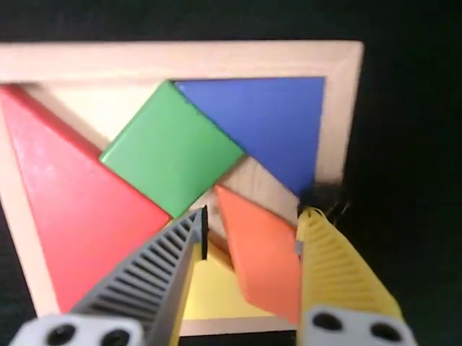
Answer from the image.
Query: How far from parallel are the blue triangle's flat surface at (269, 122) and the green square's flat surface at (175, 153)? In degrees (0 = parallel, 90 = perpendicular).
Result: 1 degree
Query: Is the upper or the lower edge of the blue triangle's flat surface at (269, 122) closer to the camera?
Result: the upper edge
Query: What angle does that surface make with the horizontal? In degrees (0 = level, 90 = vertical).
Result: 1 degree
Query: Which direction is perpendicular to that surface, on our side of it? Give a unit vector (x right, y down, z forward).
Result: [0.06, 0.41, -0.91]
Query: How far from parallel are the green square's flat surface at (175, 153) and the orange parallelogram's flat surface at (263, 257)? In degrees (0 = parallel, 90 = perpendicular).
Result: 2 degrees
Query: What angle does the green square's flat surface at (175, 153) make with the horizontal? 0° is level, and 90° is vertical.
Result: 1 degree
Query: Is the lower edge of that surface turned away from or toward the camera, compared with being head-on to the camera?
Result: away from the camera
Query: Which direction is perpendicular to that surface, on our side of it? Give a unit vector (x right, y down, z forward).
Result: [0.08, 0.41, -0.91]
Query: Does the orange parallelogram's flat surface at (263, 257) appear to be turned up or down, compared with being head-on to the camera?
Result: down
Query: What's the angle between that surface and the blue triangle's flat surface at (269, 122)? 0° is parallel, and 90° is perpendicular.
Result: 2 degrees
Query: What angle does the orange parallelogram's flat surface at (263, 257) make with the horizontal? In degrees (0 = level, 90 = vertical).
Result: 1 degree
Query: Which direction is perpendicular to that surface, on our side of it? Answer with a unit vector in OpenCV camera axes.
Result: [0.05, 0.38, -0.92]
